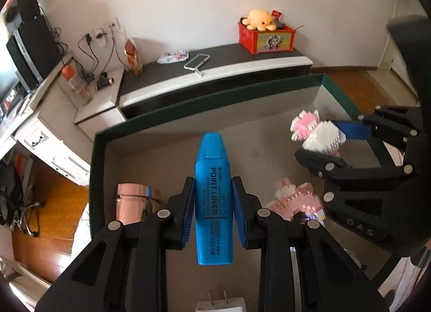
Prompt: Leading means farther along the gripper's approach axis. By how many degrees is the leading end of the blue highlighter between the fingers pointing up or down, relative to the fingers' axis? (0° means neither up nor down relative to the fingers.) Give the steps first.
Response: Ends: upper (209, 132); lower (218, 265)
Axis, lower to upper (right, down, forward): [-0.07, -0.91, 0.40]
Fingers: [-0.03, -0.36, 0.93]
Result: 45 degrees up

